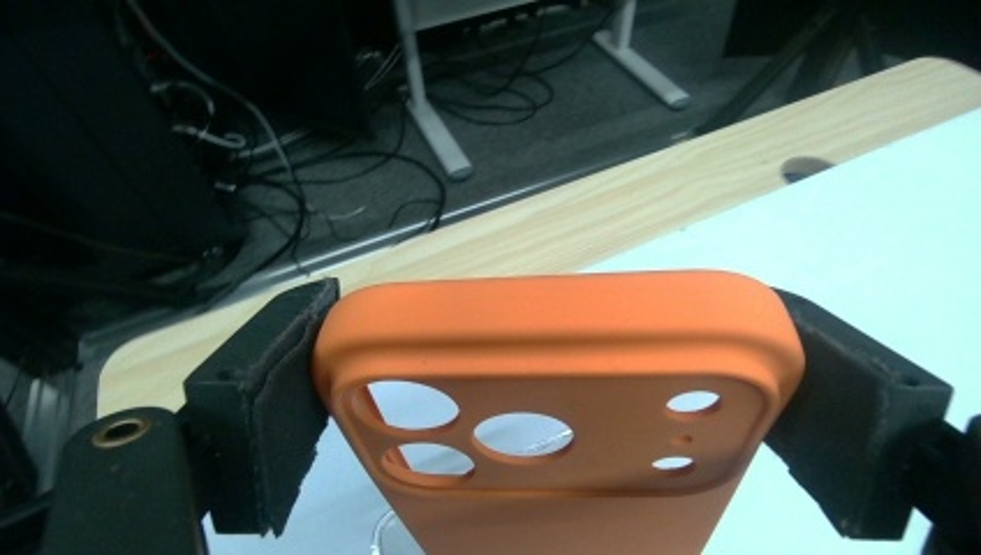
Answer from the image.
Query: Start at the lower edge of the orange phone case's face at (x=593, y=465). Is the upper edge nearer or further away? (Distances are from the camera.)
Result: Nearer.
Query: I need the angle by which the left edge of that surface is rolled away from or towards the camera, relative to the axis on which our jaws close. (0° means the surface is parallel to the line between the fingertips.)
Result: 3° away from the camera.
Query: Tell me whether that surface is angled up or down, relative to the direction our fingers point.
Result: Down.
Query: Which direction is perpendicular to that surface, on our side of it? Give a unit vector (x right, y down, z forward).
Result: [-0.06, 0.68, -0.73]
